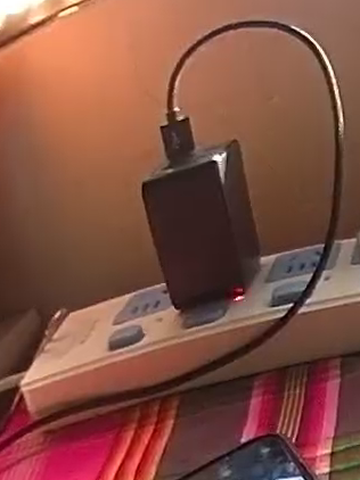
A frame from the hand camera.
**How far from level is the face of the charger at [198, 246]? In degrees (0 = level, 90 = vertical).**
87 deg.

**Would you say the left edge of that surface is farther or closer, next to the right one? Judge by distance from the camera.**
Farther.

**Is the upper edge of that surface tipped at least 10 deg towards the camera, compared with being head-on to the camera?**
Yep.

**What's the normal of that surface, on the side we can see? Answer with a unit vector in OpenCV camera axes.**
[-0.19, 0.37, -0.91]

